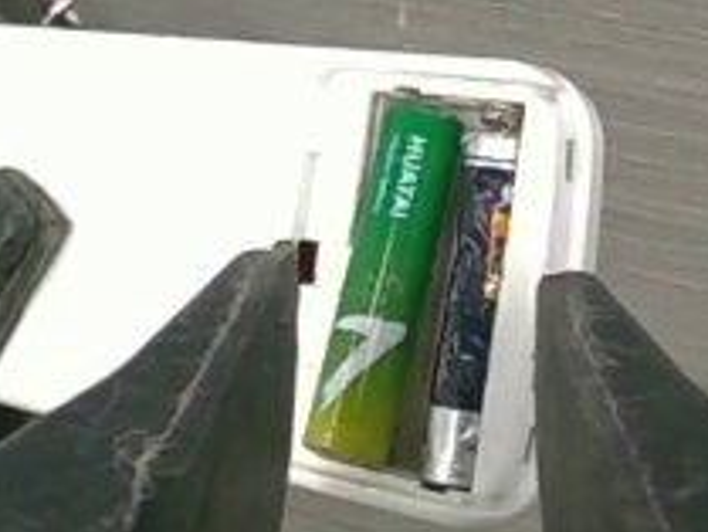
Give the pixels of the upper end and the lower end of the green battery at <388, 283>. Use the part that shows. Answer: <429, 107> and <346, 462>
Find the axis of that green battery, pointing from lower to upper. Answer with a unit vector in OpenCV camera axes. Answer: x=0.23, y=-0.97, z=0.00
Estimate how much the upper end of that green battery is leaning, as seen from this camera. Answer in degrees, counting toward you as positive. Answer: 1
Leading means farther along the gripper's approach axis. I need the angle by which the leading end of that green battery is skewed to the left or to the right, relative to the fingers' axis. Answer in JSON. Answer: {"direction": "right", "degrees": 15}
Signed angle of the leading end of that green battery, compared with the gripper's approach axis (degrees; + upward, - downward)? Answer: 34
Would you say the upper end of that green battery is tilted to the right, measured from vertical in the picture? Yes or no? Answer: Yes.
